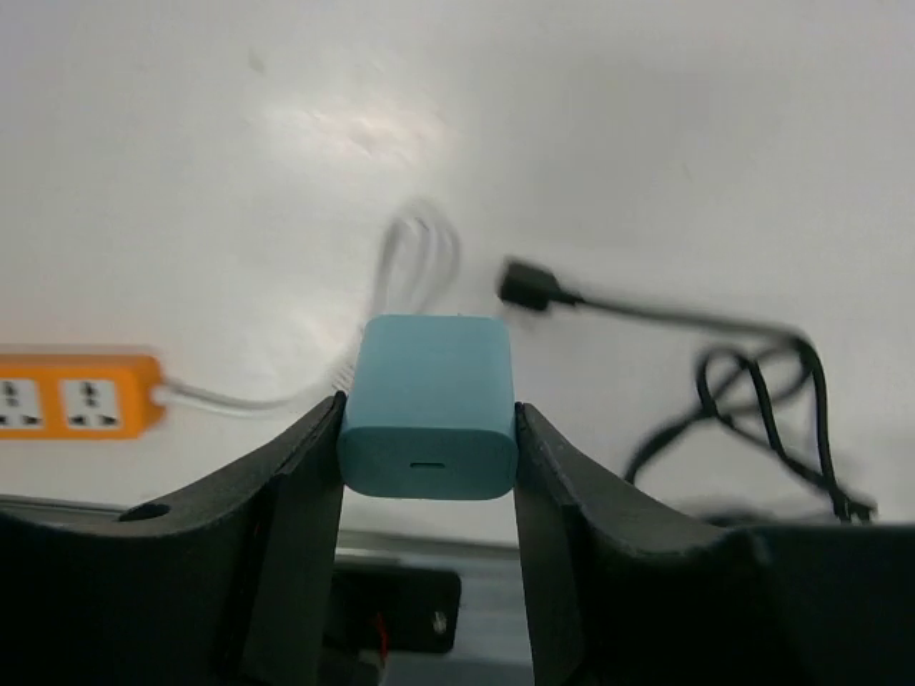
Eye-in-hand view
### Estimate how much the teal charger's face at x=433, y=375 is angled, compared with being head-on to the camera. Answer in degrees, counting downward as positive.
-49

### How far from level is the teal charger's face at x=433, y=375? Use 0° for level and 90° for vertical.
66°

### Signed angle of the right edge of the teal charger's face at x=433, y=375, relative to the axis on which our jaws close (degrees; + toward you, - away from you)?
-1

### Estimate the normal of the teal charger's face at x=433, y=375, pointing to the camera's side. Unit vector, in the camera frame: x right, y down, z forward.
(0.02, -0.79, -0.61)

